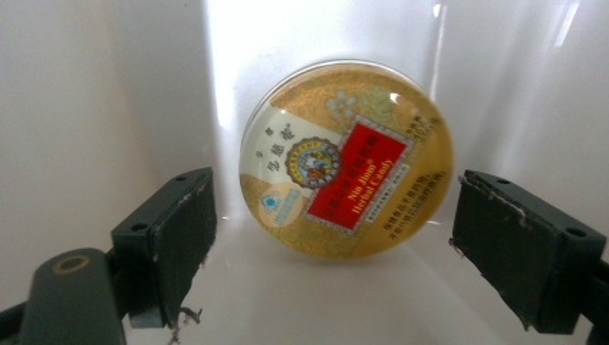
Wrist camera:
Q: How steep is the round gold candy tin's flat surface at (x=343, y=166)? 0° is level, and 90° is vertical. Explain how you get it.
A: Normal (right, down, forward): (0.00, 0.45, -0.89)
Up: (0.00, 0.46, -0.89)
Result: 1°
